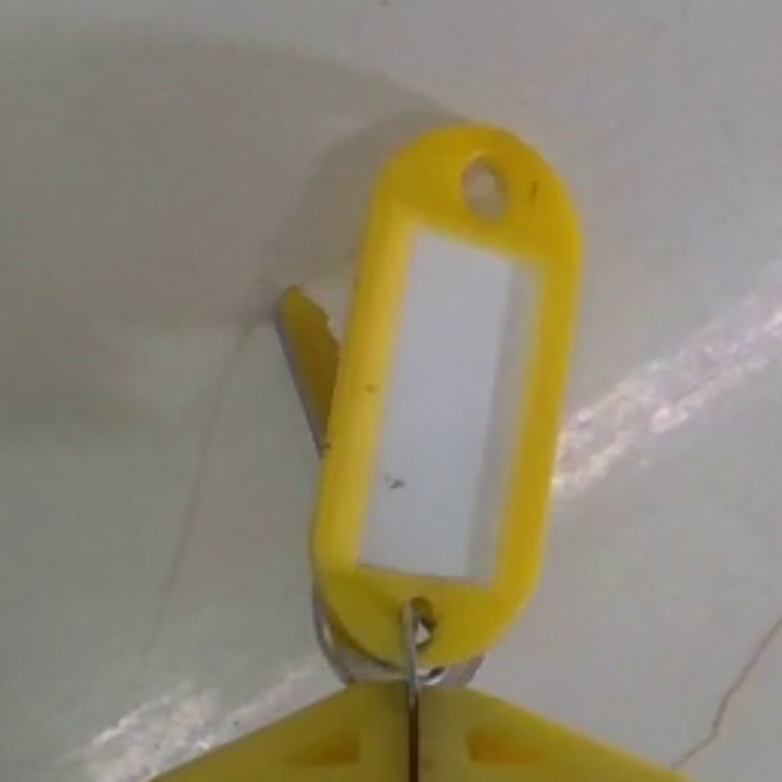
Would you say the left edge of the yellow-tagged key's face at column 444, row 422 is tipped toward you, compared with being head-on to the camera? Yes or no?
Yes
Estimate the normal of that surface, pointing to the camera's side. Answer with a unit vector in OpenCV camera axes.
x=0.27, y=0.04, z=-0.96
